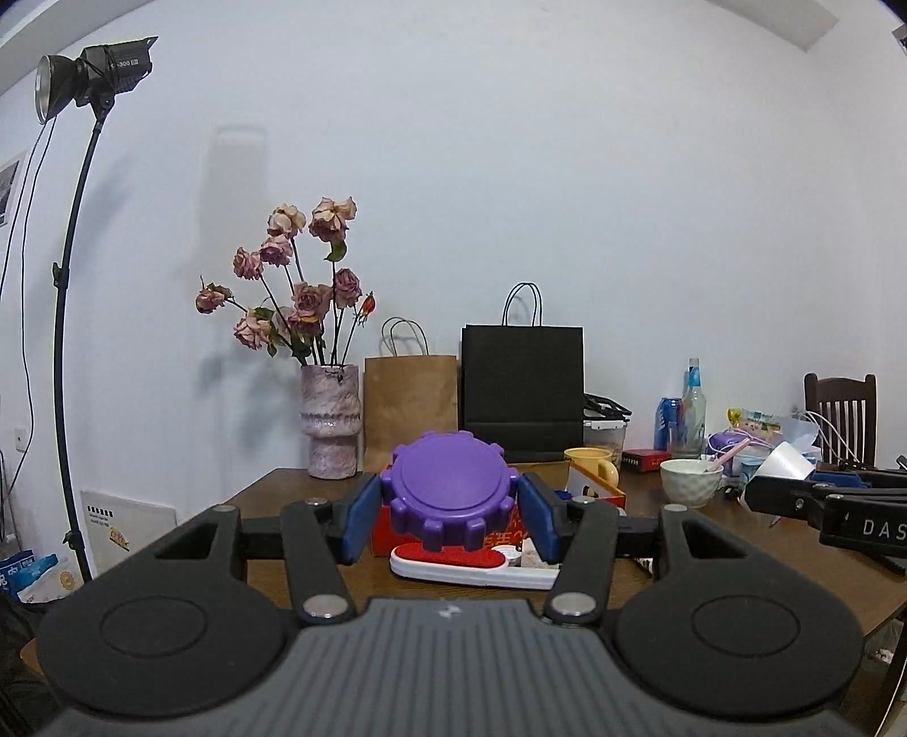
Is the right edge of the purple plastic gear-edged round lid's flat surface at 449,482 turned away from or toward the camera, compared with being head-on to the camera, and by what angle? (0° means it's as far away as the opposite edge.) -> 0°
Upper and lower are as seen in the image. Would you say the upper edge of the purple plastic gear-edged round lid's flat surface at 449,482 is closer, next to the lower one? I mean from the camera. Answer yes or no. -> no
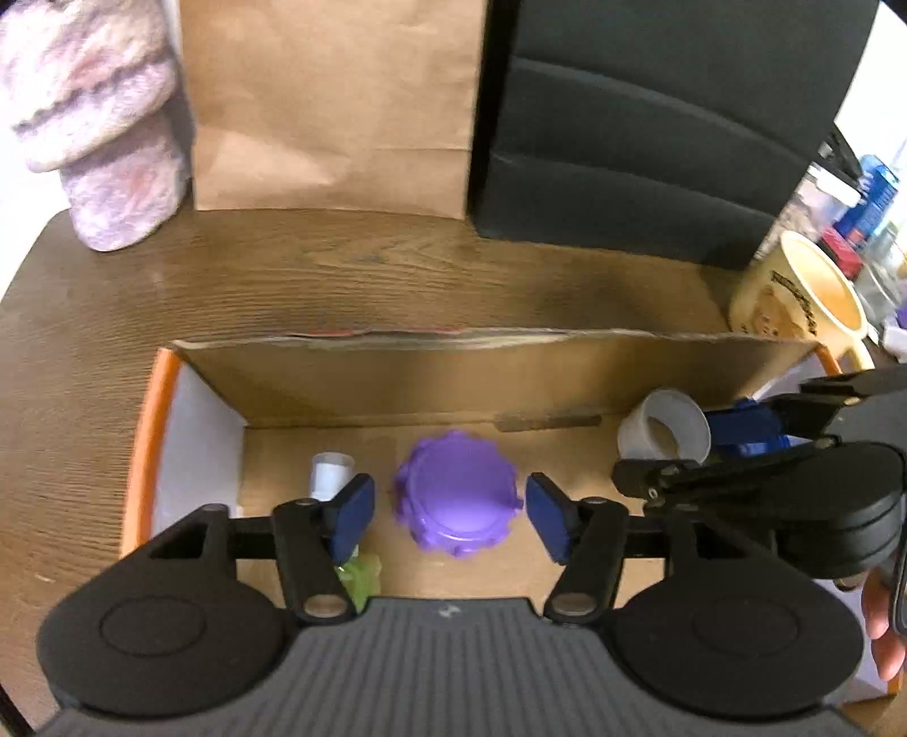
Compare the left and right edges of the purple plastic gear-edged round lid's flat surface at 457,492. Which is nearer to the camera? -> the left edge
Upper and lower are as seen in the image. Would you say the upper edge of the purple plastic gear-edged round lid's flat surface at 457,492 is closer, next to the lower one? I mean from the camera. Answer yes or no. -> no
